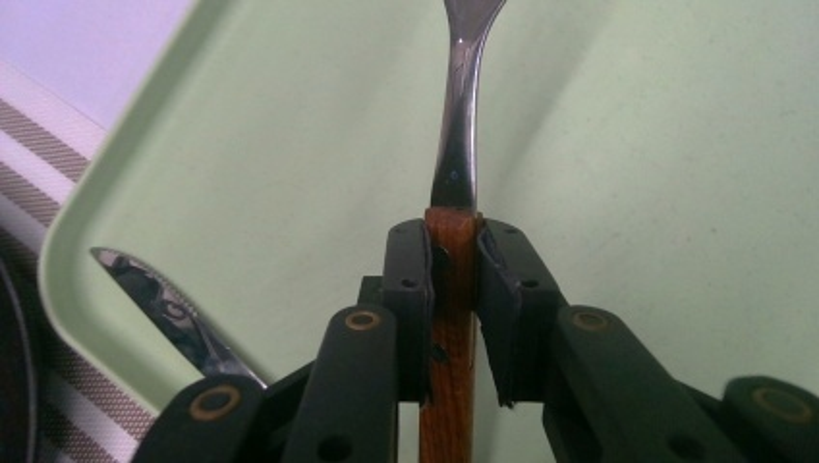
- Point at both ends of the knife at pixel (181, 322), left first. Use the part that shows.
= (99, 244) and (256, 394)
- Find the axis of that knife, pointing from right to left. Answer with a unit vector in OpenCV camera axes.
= (-0.77, -0.61, 0.17)
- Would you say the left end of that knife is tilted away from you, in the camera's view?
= yes
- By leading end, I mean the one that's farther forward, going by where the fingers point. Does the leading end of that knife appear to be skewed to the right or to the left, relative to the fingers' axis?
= left
